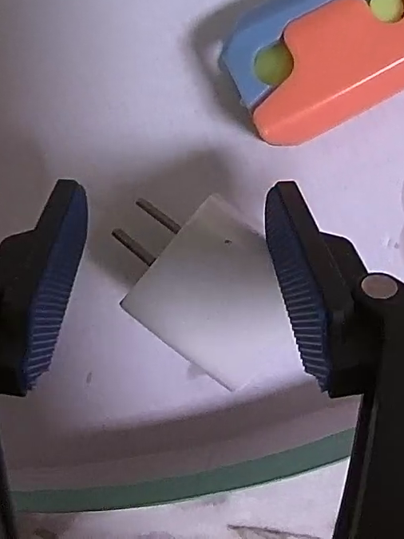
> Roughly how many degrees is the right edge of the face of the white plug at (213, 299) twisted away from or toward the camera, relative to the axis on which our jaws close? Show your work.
Normal (right, down, forward): (-0.12, 0.21, -0.97)
Line between the fingertips: (1.00, -0.01, 0.06)
Result: Toward the camera by 11 degrees.
